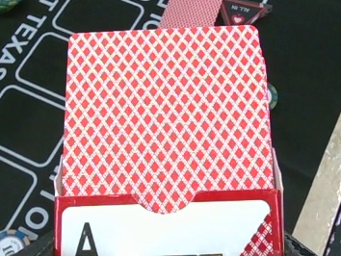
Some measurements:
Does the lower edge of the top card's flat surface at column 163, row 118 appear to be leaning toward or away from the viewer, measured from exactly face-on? toward the viewer
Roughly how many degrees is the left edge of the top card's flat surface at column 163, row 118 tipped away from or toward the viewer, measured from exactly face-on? away from the viewer by 5 deg
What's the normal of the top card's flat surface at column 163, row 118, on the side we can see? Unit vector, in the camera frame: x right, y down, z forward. [-0.06, -0.42, -0.91]
